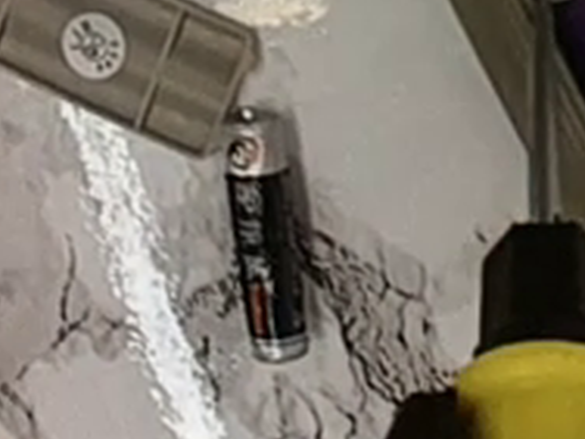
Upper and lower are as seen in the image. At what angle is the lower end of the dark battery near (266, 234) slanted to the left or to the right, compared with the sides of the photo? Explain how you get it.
Ends: lower (279, 362); upper (255, 106)
Result: Right by 5°.
